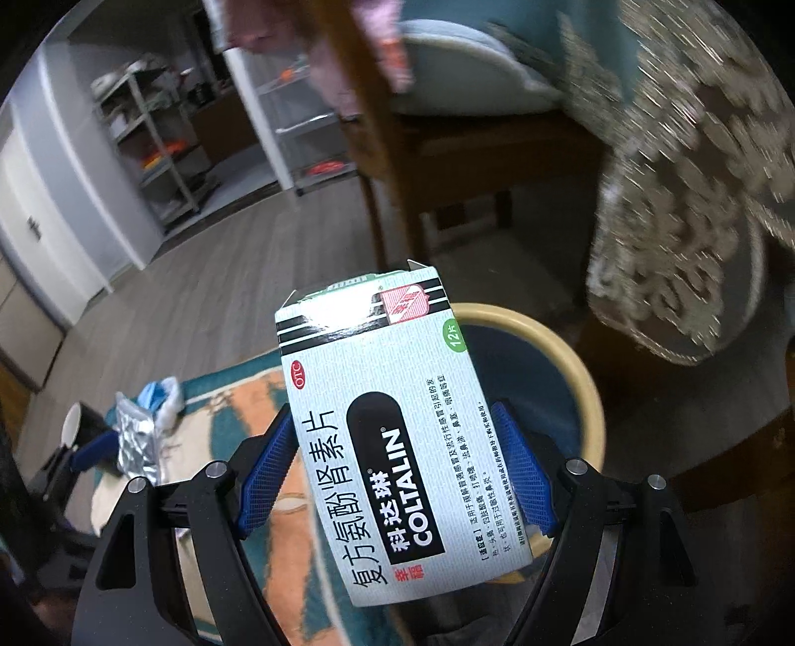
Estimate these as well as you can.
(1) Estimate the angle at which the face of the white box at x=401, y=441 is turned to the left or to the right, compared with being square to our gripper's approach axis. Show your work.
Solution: Normal (right, down, forward): (-0.03, -0.40, -0.92)
Fingers: (0.00, -0.24, 0.97)
Result: To the left by 2°
